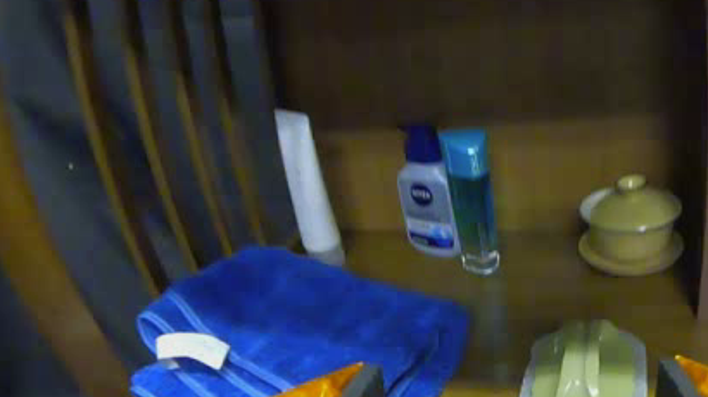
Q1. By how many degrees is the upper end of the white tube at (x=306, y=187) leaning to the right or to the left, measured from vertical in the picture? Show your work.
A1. Ends: upper (x=288, y=107); lower (x=329, y=267)
Result: To the left by 14°.

